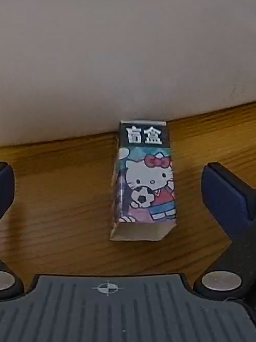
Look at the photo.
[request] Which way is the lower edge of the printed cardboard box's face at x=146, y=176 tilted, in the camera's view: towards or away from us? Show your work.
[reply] Normal (right, down, forward): x=0.14, y=-0.48, z=-0.87
Result: towards
